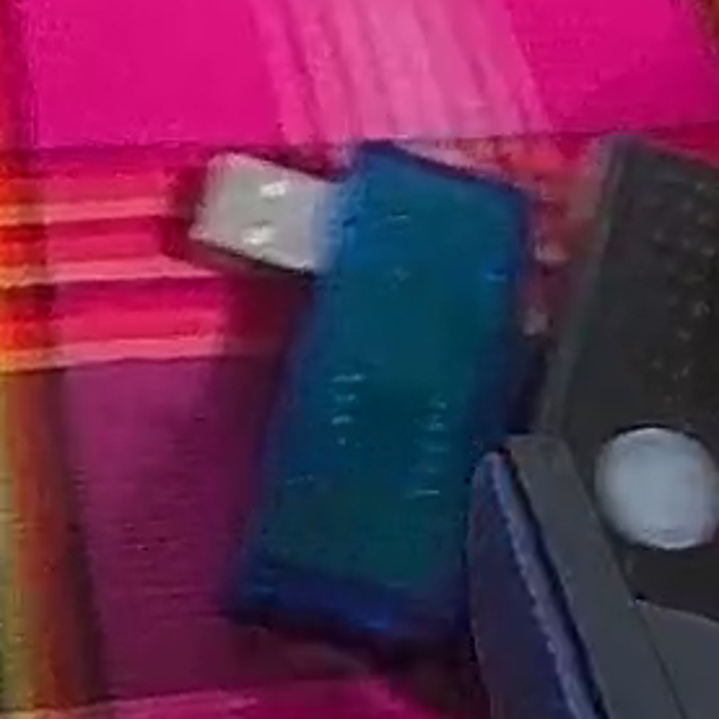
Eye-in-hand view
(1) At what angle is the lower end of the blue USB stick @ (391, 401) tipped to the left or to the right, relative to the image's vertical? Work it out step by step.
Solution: Ends: lower (334, 642); upper (444, 158)
Result: 13 degrees left
